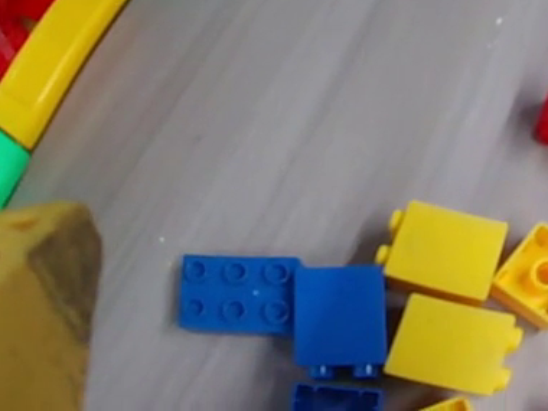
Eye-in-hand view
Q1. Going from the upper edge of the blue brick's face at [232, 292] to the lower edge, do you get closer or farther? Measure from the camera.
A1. closer

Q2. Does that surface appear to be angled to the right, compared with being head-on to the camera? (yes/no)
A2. no

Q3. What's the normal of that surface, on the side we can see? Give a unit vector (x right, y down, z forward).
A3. x=-0.21, y=-0.35, z=-0.91

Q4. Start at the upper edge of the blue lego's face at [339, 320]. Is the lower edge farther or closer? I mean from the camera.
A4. closer

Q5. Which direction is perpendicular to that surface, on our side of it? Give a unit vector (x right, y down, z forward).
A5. x=-0.20, y=-0.35, z=-0.92

